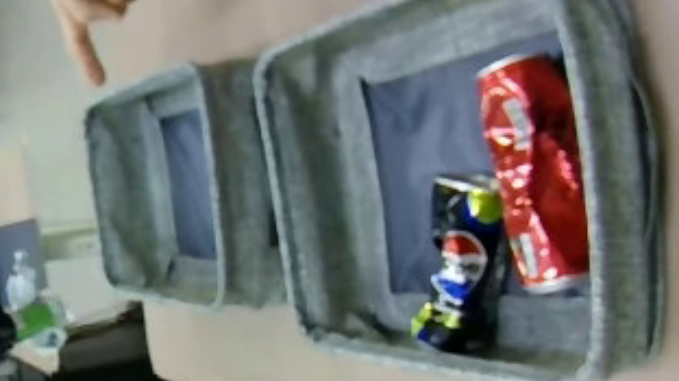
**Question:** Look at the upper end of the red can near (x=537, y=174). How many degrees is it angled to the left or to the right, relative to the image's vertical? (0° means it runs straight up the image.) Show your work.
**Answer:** Ends: upper (x=513, y=57); lower (x=553, y=292)
Result: 10 degrees to the left

